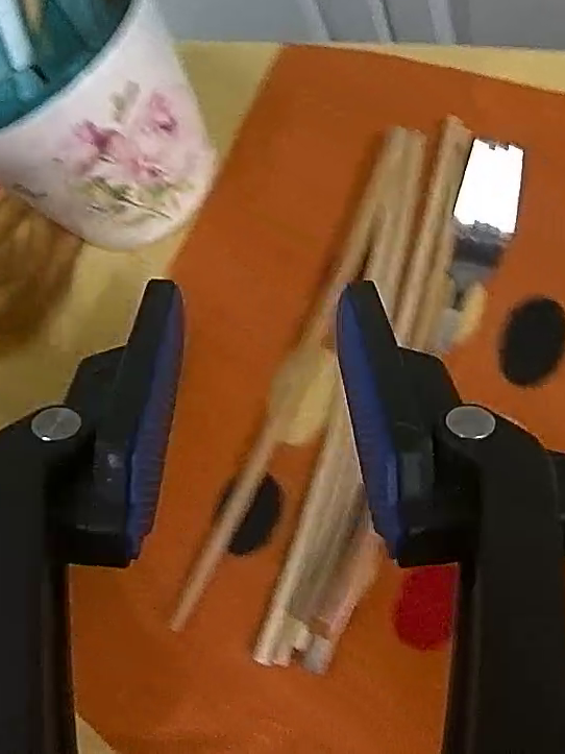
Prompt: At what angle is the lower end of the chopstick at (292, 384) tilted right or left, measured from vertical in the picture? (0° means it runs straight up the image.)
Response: 25° left

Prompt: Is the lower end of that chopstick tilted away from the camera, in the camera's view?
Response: No

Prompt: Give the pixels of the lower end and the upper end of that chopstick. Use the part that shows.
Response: (171, 628) and (399, 129)

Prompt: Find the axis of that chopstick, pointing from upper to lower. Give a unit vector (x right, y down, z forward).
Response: (-0.40, 0.91, -0.13)

